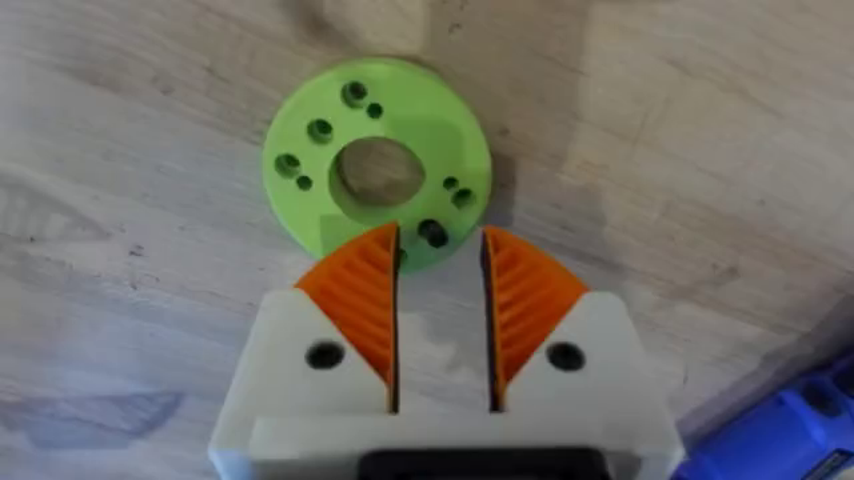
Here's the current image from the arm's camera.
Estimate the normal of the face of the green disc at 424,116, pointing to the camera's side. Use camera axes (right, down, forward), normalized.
x=0.02, y=0.49, z=-0.87
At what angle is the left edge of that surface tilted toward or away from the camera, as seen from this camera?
1 deg toward.
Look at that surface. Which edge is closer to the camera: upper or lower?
Upper.
